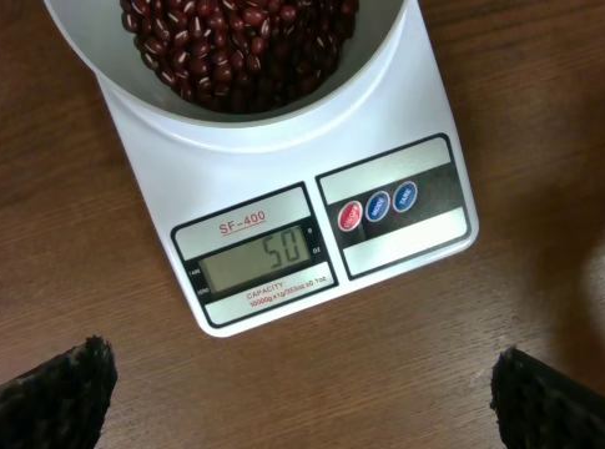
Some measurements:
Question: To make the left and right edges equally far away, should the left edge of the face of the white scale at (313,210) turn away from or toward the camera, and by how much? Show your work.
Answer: Normal (right, down, forward): x=0.08, y=0.18, z=-0.98
Result: Turn it 7° away from the camera

